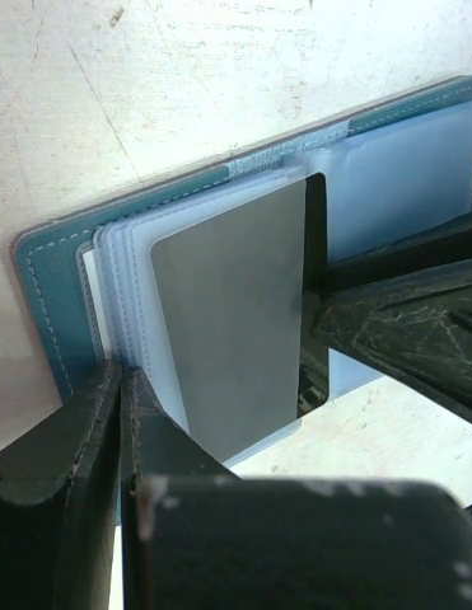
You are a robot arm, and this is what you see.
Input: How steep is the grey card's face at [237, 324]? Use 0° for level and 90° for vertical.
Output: 3 degrees
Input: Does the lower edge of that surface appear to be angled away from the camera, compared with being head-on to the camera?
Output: yep
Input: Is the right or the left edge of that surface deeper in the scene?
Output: right
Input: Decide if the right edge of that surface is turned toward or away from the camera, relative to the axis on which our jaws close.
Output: away
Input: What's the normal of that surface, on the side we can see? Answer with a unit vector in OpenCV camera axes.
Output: x=0.57, y=0.39, z=-0.72
